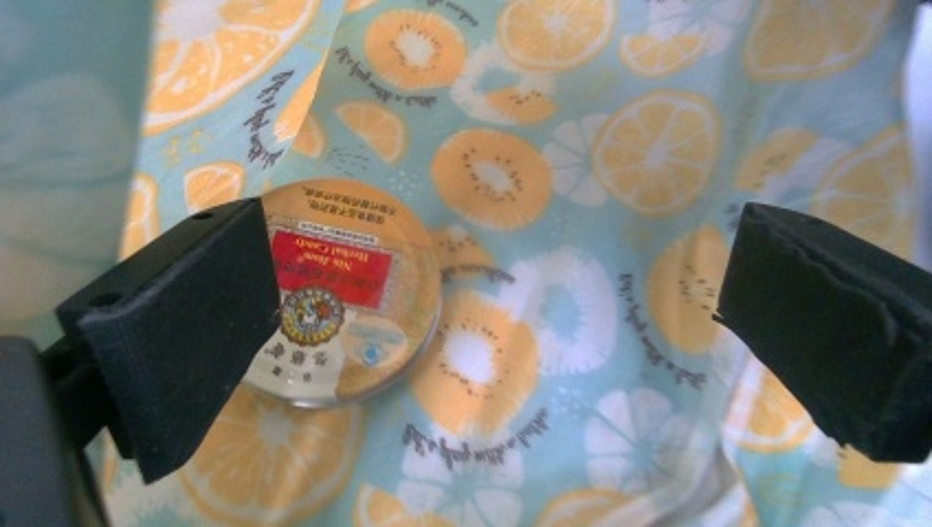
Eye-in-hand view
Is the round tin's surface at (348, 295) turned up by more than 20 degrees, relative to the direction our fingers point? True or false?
True
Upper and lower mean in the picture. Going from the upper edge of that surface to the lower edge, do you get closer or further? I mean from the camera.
Closer
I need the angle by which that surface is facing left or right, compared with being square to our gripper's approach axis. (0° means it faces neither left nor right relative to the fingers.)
Right by 10 degrees
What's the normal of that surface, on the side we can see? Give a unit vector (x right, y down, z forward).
(0.13, -0.39, -0.91)
